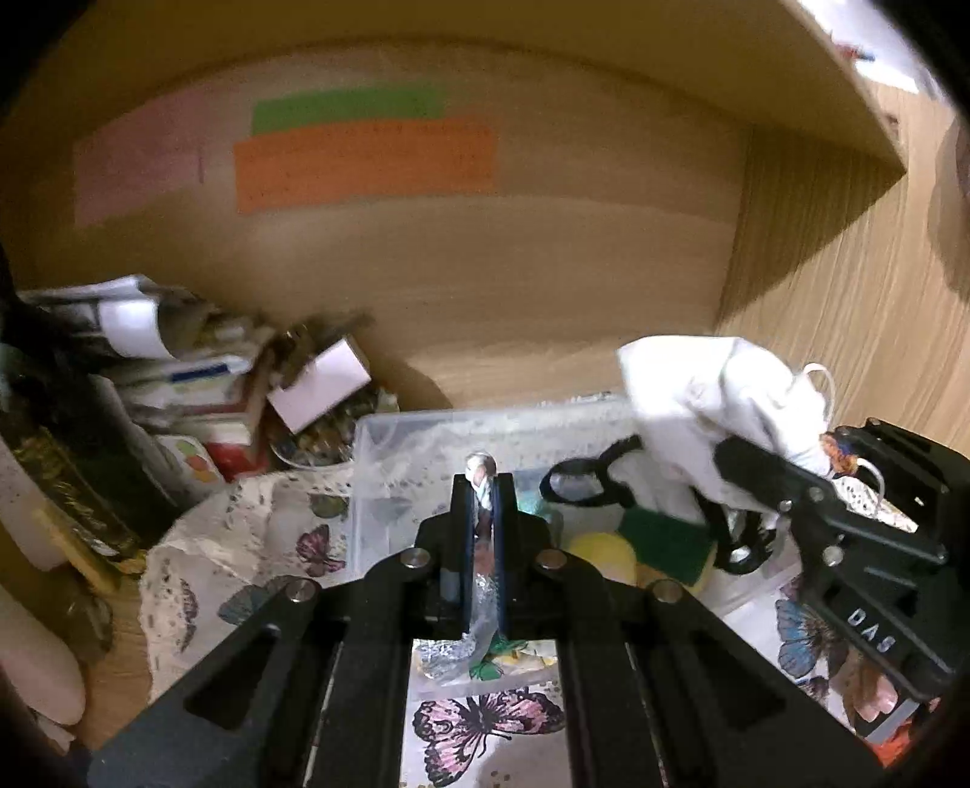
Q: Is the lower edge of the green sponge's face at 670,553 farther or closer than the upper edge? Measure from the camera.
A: Closer
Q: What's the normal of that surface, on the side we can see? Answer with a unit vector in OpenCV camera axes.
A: x=-0.41, y=-0.75, z=-0.52
